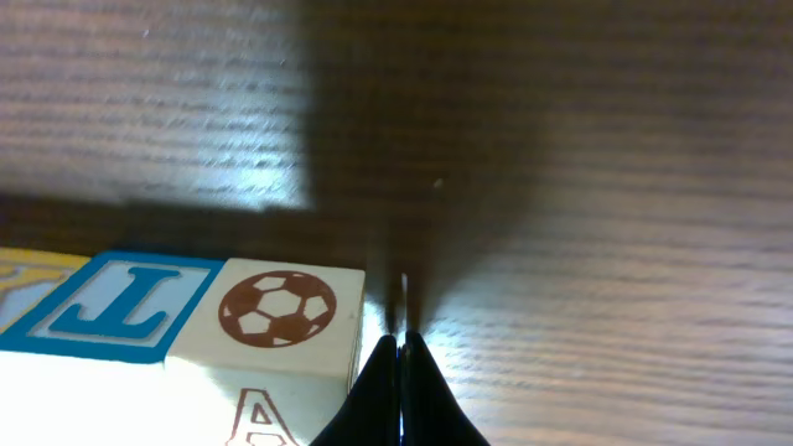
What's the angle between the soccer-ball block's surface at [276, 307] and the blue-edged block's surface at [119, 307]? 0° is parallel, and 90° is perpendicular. 1°.
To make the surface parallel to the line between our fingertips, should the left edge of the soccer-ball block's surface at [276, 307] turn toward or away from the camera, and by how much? Turn it away from the camera by 4°.
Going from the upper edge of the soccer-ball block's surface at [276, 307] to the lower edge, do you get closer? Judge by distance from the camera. Yes.
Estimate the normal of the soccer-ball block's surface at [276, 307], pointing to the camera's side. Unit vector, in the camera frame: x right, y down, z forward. [0.08, -0.81, -0.58]
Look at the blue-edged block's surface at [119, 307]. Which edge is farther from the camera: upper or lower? Upper.
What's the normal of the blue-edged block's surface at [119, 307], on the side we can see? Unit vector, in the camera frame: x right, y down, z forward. [0.07, -0.81, -0.58]
